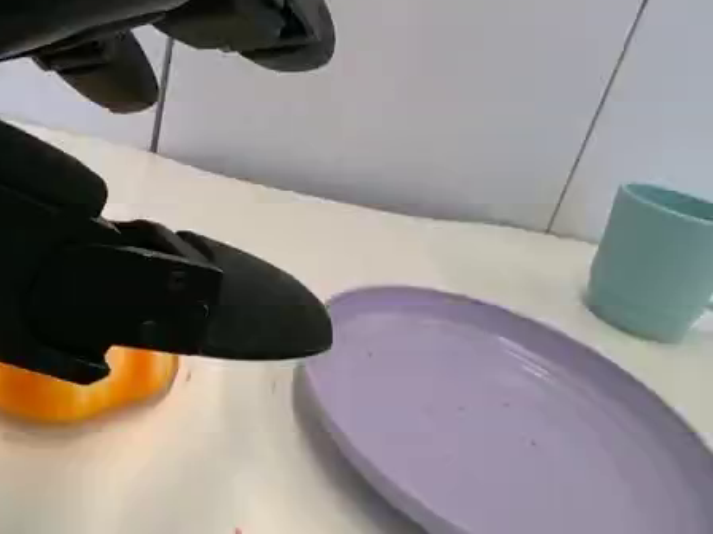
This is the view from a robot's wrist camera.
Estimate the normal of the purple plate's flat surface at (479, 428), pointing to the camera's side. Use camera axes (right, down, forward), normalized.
(0.27, -0.83, -0.49)
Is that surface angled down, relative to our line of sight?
no
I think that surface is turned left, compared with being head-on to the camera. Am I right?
no
